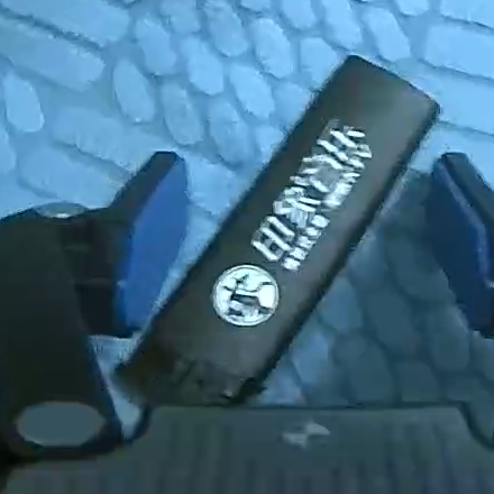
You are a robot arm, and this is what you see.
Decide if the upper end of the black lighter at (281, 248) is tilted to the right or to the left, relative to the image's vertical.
Right
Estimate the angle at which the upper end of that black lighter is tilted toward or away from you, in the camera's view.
12° away
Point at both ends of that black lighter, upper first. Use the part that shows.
(397, 75) and (162, 417)
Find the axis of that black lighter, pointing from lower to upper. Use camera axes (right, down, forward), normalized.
(0.56, -0.81, 0.18)
